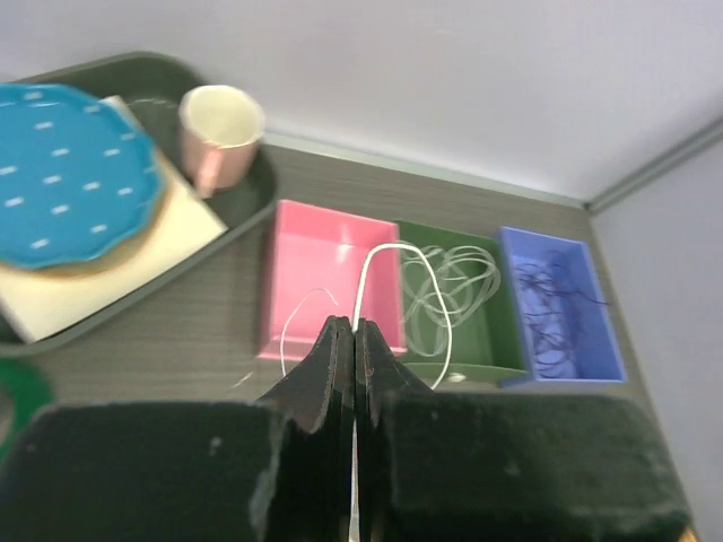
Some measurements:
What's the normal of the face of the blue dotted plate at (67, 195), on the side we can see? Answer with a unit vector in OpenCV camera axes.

x=0.38, y=-0.38, z=-0.84

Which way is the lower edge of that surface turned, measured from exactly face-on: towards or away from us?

Towards.

